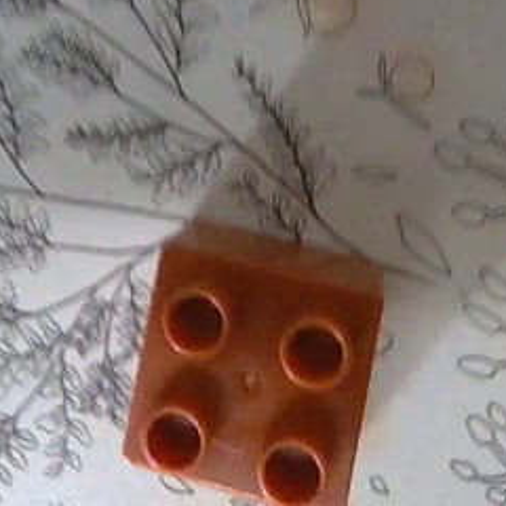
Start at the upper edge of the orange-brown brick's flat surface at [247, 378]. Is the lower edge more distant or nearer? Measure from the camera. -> more distant
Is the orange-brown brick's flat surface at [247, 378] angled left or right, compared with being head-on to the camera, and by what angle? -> left by 8°
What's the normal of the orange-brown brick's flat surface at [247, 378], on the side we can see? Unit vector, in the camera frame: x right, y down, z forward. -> [-0.12, 0.10, -0.99]
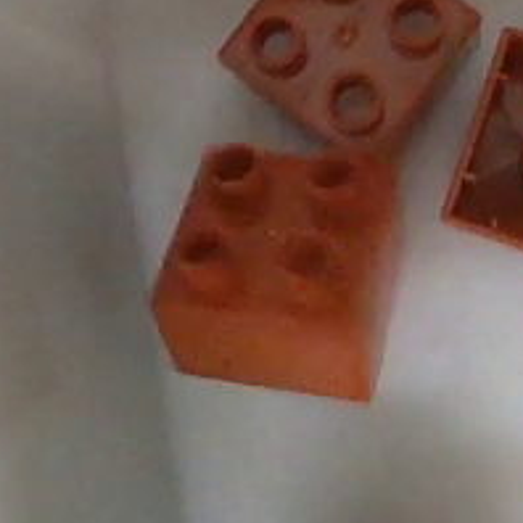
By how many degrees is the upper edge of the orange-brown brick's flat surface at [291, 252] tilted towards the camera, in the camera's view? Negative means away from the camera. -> -8
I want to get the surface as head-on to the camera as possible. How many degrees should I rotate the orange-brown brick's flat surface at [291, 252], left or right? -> turn it right by 10°
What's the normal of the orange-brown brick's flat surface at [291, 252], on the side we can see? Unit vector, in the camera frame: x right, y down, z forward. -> [-0.20, -0.13, -0.97]
